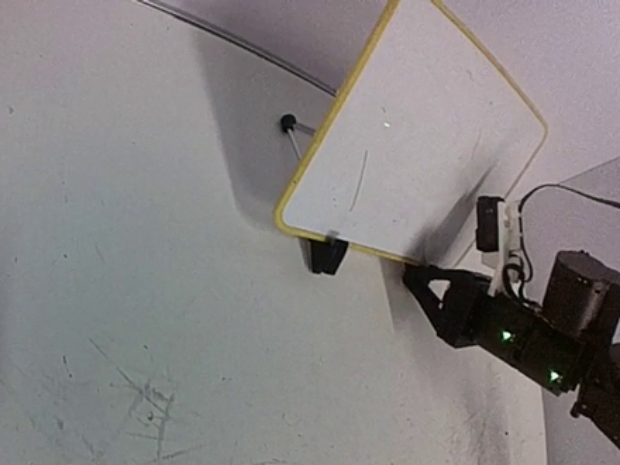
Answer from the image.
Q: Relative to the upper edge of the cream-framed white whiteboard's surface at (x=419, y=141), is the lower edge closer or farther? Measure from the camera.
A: farther
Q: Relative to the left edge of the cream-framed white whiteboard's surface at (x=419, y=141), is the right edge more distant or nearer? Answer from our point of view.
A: more distant
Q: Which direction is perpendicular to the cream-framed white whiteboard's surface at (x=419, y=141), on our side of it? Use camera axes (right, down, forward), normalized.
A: x=0.50, y=0.60, z=-0.62
